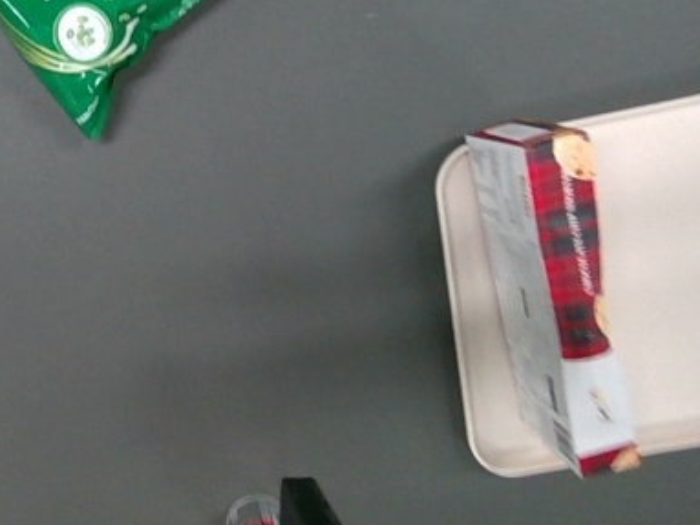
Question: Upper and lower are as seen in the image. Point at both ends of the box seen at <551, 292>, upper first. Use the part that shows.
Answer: <518, 120> and <586, 476>

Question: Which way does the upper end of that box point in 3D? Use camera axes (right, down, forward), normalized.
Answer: x=-0.21, y=-0.94, z=-0.25

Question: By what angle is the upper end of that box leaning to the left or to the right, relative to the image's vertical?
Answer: to the left by 11 degrees

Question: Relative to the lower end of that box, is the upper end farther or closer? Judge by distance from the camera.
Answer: closer

